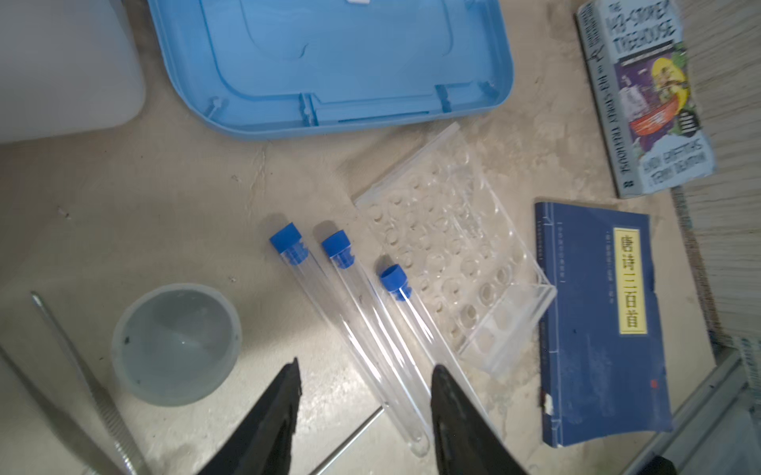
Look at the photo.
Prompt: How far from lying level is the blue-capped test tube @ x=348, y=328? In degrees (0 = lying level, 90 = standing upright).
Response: 1 deg

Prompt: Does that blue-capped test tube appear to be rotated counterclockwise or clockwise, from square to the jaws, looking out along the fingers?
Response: counterclockwise

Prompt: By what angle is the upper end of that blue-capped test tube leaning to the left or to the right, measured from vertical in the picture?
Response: 34 deg to the left

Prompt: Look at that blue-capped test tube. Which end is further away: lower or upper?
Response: the lower end

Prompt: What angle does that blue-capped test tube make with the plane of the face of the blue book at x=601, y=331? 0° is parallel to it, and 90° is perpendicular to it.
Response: 4 deg

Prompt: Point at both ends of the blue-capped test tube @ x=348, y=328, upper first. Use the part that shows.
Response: x=280, y=230 and x=429, y=449

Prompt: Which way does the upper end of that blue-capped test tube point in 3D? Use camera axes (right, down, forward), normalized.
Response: [-0.54, -0.82, -0.19]

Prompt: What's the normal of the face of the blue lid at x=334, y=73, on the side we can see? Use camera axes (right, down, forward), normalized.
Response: [0.40, -0.06, -0.91]

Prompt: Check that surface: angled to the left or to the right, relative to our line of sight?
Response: to the right

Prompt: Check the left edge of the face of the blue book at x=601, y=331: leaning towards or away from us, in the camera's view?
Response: towards us

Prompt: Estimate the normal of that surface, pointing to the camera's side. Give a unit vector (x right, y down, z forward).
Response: [0.31, -0.08, -0.95]

